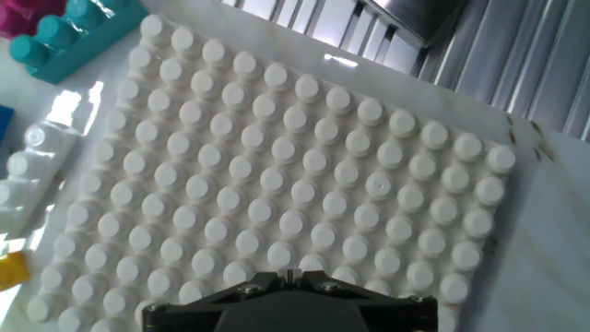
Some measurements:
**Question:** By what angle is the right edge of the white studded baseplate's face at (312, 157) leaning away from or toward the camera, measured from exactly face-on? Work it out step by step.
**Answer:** Normal (right, down, forward): [-0.04, -0.06, -1.00]
Result: 0 degrees

